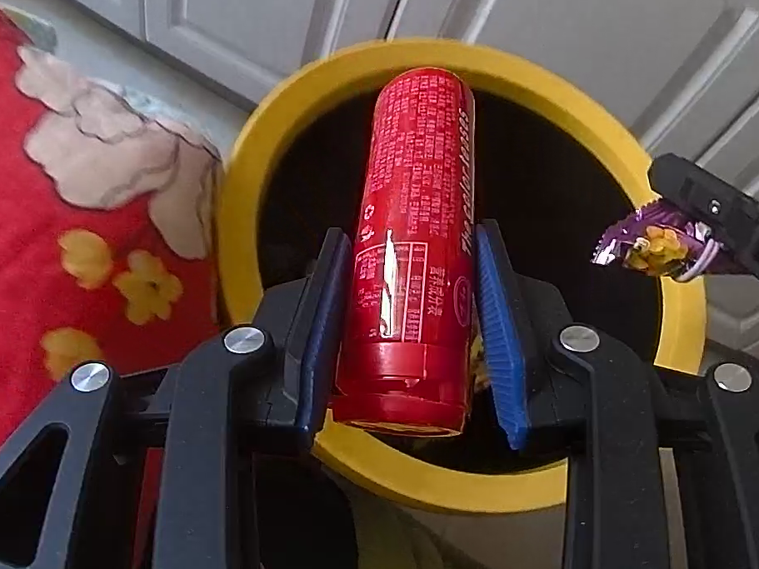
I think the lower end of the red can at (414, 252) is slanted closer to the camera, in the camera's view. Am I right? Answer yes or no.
yes

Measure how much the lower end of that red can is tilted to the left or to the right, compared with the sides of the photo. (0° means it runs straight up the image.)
to the left by 5 deg

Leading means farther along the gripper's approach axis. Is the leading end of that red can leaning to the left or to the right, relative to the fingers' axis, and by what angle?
to the right by 6 deg

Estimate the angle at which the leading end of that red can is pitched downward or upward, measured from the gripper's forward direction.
upward by 36 deg

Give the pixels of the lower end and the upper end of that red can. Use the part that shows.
(397, 433) and (429, 68)

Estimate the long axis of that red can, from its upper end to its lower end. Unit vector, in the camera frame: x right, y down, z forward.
x=-0.11, y=0.93, z=-0.34

